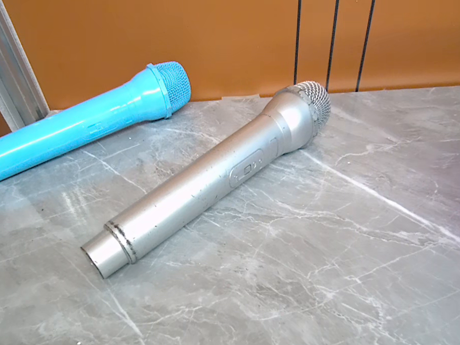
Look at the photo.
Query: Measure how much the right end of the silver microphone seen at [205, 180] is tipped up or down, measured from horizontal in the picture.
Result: Up by 37 deg.
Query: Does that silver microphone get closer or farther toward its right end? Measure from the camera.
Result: Farther.
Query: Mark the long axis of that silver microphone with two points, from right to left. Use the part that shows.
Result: [325, 89] and [93, 265]
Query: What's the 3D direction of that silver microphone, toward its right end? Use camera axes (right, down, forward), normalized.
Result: x=0.72, y=-0.50, z=0.49
